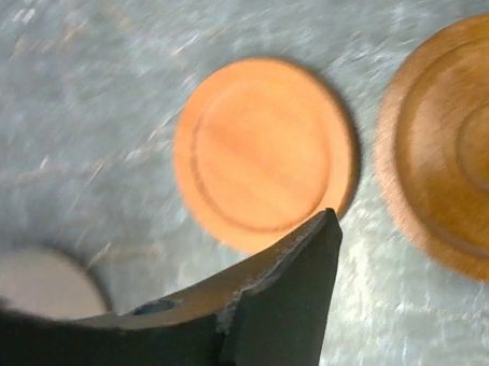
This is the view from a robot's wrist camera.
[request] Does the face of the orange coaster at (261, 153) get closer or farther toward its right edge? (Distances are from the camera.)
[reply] Closer.
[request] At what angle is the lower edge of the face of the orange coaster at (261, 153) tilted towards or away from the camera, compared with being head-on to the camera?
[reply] 4 deg away from the camera.
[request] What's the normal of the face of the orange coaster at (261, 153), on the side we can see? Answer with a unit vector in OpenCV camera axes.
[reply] x=-0.55, y=0.11, z=-0.83
